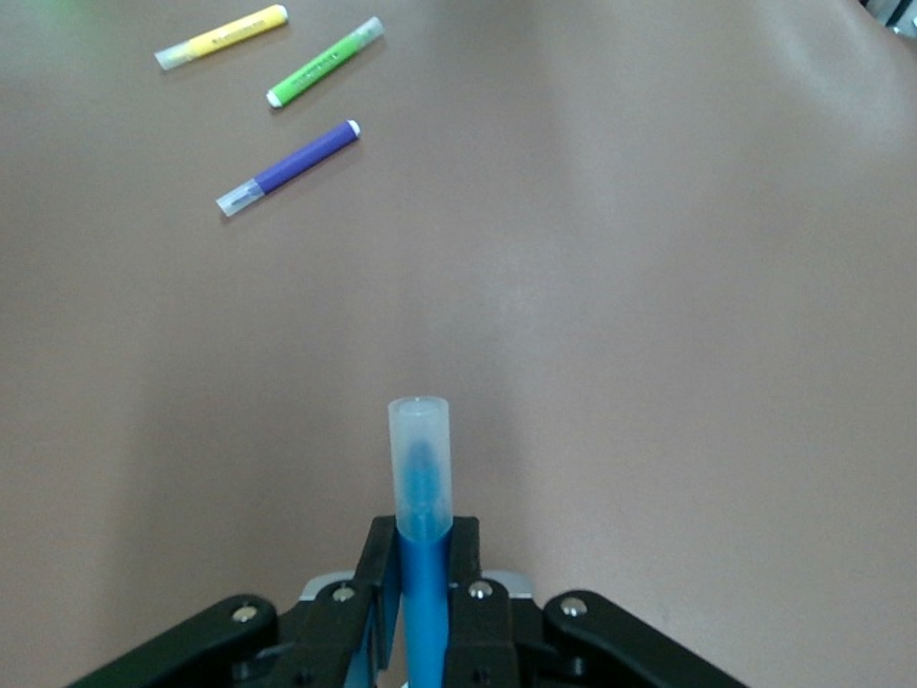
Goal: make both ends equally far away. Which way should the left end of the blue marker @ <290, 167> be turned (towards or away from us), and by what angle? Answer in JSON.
{"turn": "away", "degrees": 6}

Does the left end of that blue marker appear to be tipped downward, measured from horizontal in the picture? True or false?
True.

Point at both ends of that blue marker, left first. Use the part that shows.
<221, 209> and <358, 126>

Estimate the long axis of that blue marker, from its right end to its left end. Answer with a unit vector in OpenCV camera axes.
[-0.80, 0.57, -0.17]

